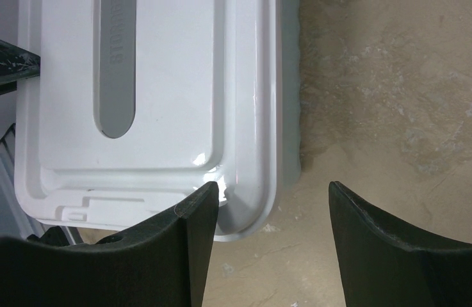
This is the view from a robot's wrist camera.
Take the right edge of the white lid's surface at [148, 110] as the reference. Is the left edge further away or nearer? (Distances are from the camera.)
Further away.
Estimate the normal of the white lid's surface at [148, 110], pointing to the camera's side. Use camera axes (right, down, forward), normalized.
x=-0.46, y=-0.06, z=-0.88
